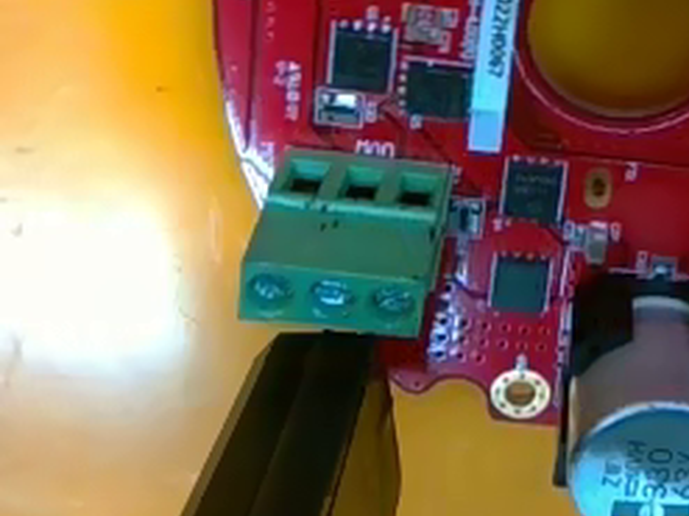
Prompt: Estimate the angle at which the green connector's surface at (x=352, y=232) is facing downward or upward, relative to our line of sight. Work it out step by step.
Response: Normal (right, down, forward): x=0.01, y=-0.63, z=-0.78
Result: 40 deg up.

